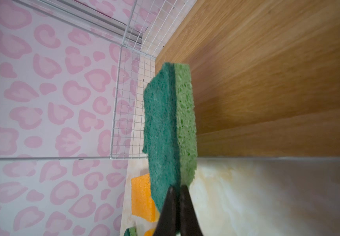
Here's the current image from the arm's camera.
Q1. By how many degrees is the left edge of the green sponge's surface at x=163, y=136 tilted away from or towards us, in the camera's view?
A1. 67 degrees away

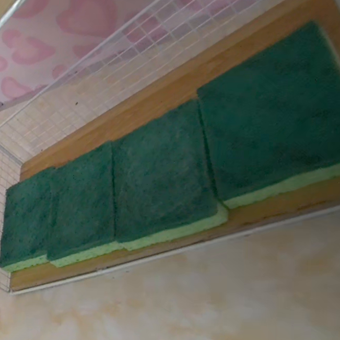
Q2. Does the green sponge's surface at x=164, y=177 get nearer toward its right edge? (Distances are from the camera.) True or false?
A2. True

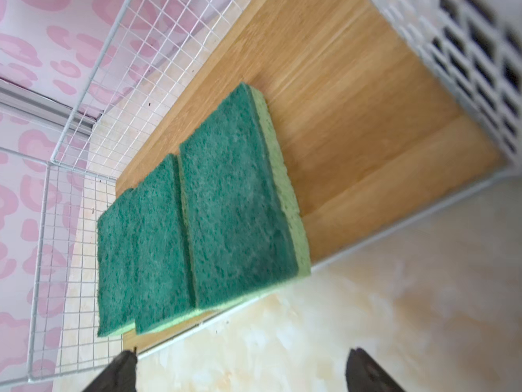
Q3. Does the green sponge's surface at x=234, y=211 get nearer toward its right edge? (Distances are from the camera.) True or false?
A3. True

